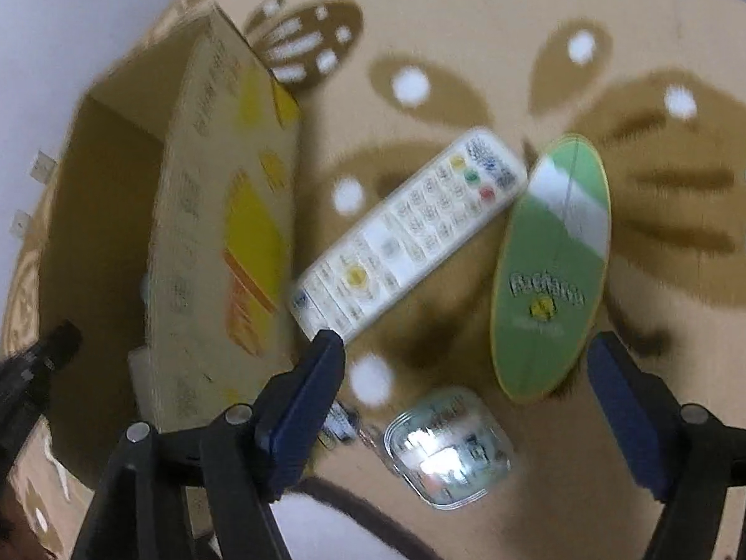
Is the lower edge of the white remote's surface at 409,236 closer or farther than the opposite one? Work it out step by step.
Normal (right, down, forward): (-0.31, -0.08, -0.95)
Result: closer
